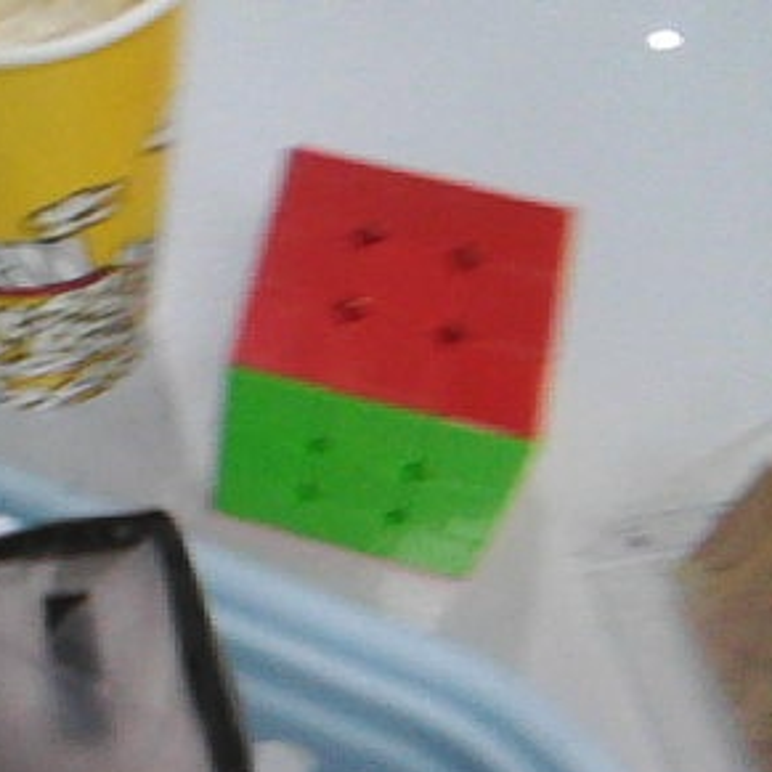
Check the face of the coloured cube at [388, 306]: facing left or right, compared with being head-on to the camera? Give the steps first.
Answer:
Normal (right, down, forward): [0.21, -0.56, -0.80]
Result: Right.
